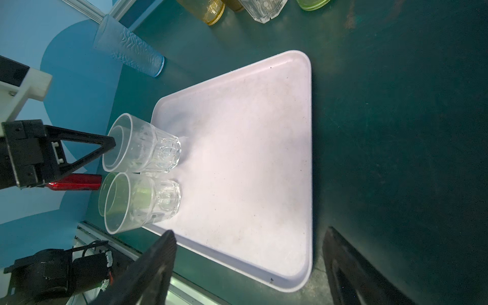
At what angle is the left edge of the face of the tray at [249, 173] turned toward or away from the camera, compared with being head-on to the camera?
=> 33° away.
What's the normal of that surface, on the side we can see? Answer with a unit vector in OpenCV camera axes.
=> (-0.57, -0.18, -0.80)
